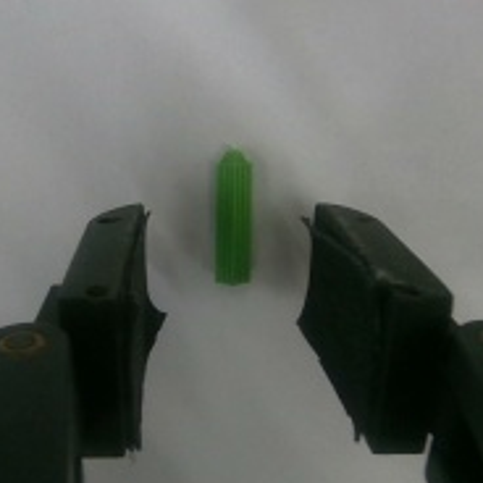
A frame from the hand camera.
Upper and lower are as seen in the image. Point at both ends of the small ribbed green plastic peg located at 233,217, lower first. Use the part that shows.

232,284 and 234,148

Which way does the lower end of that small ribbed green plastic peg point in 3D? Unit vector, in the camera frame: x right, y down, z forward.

x=-0.01, y=0.98, z=0.21

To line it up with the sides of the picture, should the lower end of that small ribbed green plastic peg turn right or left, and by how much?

turn it 1° right

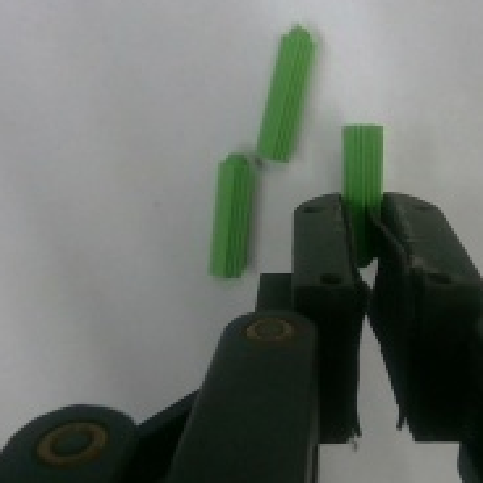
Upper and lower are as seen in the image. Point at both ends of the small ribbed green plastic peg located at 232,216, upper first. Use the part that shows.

237,155 and 227,277

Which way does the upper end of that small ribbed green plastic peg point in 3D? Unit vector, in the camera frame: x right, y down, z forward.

x=0.09, y=-0.98, z=-0.17

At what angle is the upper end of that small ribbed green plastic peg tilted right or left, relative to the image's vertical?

5° right

